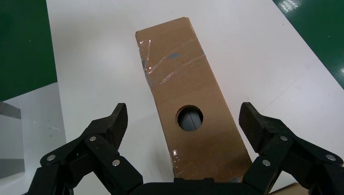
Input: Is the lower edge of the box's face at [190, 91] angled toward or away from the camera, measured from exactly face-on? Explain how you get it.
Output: Normal (right, down, forward): [-0.07, -0.32, -0.94]
Result: Toward
